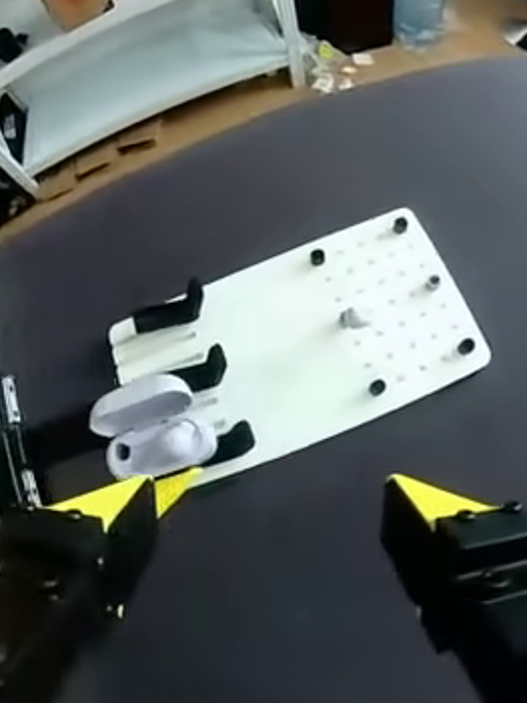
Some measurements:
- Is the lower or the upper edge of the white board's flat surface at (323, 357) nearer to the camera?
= The lower edge.
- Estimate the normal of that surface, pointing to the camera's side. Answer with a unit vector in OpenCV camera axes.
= (-0.17, -0.27, -0.95)
